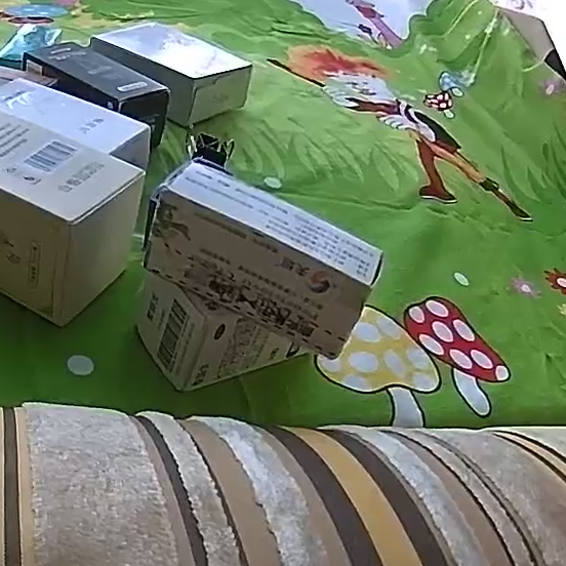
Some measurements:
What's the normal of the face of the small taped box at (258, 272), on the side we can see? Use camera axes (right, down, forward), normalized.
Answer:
x=-0.27, y=0.48, z=-0.83
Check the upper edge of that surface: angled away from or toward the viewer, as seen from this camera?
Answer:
Toward.
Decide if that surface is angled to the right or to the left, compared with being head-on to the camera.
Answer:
Left.
